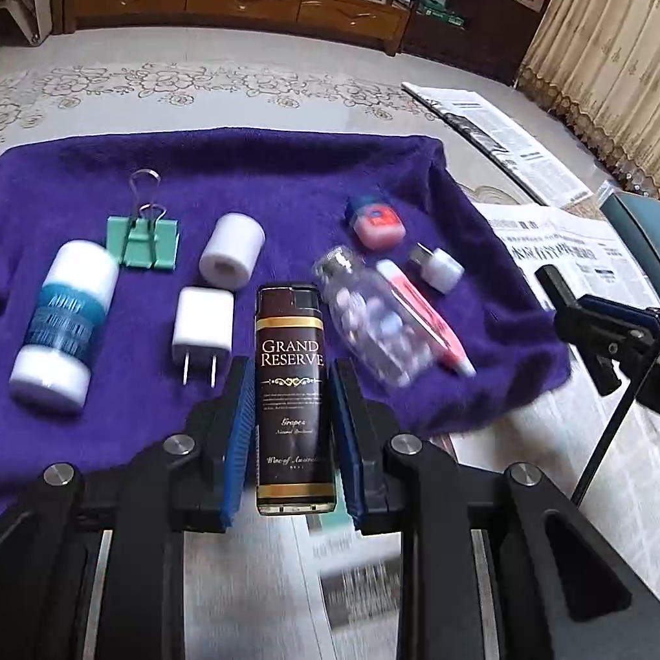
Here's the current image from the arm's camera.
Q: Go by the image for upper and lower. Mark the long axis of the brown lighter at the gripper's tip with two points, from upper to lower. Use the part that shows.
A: (285, 284) and (298, 515)
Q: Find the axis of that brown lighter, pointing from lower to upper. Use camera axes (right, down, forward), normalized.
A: [-0.10, -0.91, 0.41]
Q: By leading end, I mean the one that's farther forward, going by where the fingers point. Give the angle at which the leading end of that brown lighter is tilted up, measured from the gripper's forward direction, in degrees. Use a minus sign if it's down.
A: 41
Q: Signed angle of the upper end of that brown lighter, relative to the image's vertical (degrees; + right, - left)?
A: -3
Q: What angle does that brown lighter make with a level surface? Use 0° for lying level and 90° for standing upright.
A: 6°
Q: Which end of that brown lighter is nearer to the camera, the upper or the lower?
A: the lower end
